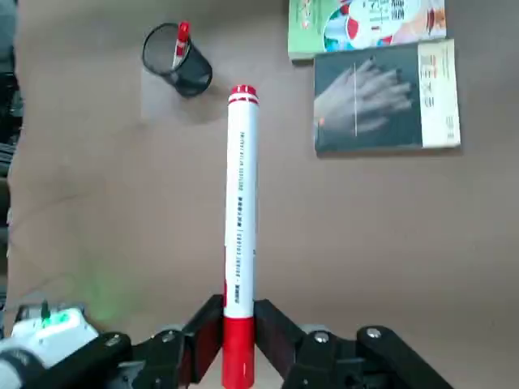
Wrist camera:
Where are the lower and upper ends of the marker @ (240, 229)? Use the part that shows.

(235, 388) and (245, 85)

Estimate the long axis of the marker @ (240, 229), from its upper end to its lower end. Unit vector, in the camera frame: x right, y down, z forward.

x=-0.03, y=0.99, z=-0.15

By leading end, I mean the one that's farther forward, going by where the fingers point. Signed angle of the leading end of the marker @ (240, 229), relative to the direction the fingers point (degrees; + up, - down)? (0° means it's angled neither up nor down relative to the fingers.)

75

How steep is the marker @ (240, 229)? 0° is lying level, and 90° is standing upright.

3°

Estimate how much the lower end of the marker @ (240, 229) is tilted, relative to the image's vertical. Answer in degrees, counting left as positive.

2

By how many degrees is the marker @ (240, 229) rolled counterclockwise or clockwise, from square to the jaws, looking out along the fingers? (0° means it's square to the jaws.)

2° clockwise

